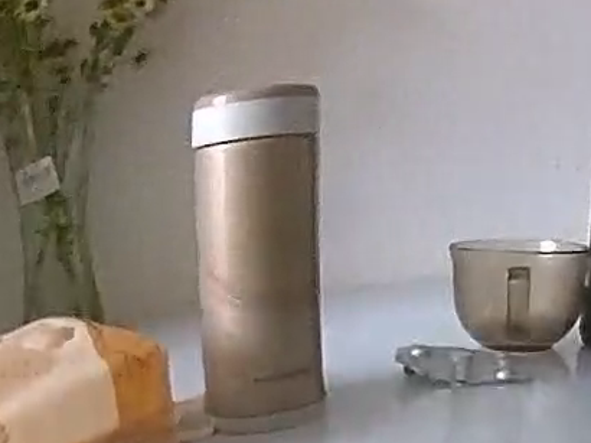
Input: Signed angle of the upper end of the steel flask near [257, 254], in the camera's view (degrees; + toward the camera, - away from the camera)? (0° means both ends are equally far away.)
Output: 4
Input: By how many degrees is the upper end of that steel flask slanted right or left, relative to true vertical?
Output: Right by 2 degrees.
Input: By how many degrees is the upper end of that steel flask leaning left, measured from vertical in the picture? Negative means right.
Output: 0
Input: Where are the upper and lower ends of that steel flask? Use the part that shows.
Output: [263, 85] and [261, 427]
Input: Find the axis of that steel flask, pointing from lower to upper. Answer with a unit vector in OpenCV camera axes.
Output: x=-0.02, y=-1.00, z=-0.04
